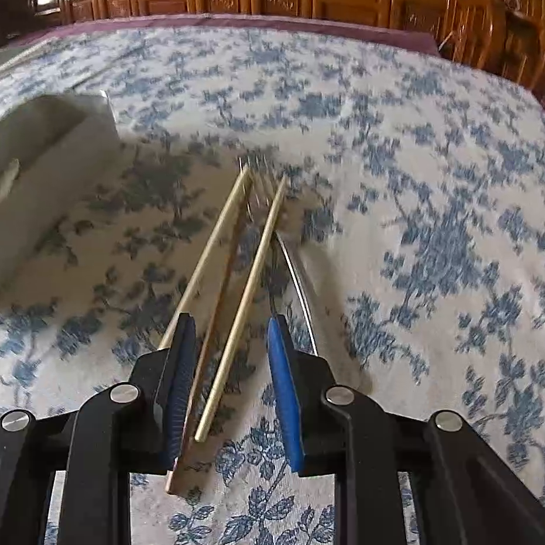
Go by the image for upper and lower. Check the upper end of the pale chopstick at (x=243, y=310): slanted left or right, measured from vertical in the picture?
Right.
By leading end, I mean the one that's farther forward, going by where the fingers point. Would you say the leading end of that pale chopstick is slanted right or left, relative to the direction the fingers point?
Right.
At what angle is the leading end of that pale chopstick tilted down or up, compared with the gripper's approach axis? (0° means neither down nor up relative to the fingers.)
36 degrees up.
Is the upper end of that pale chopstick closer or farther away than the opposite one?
Farther away.
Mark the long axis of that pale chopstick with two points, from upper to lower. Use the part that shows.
(x=284, y=176) and (x=198, y=442)
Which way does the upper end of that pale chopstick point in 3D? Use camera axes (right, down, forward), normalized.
[0.22, -0.80, 0.56]
